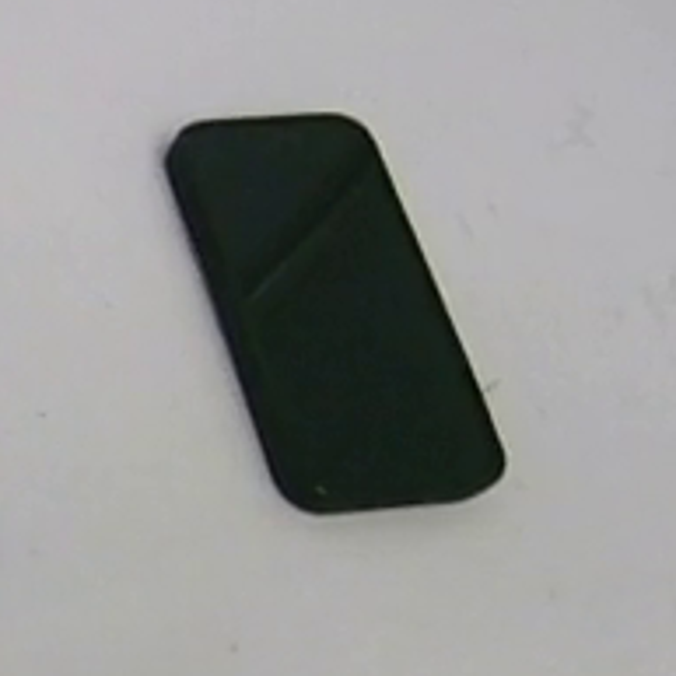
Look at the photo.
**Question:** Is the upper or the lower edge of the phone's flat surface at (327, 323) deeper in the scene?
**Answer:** Upper

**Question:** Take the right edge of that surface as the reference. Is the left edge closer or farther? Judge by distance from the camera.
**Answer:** Closer

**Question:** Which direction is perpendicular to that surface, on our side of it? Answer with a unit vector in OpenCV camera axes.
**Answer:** [0.47, -0.51, -0.72]

